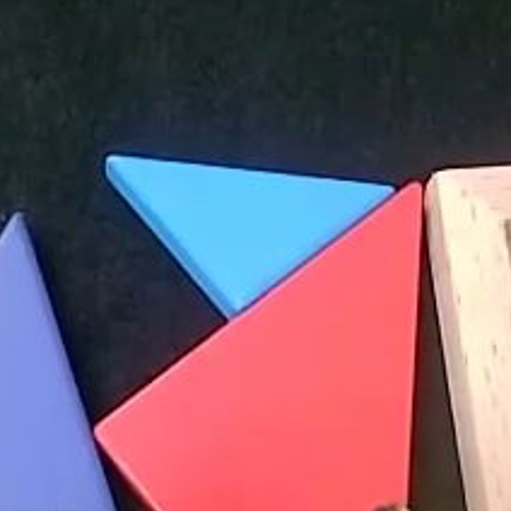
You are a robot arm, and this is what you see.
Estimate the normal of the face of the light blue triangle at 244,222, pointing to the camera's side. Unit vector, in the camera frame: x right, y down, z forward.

x=0.13, y=-0.34, z=-0.93

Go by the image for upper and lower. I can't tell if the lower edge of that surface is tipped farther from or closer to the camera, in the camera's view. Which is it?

Closer

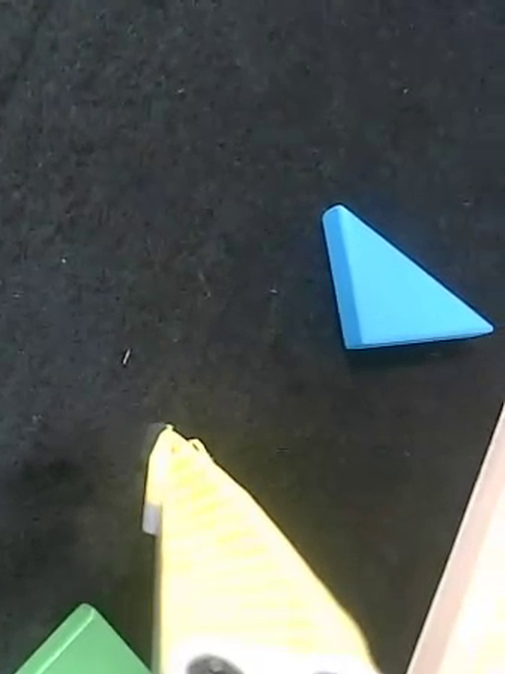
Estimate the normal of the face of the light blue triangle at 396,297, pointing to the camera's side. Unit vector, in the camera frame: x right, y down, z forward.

x=0.39, y=-0.13, z=-0.91

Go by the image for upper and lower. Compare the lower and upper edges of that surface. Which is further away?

Upper

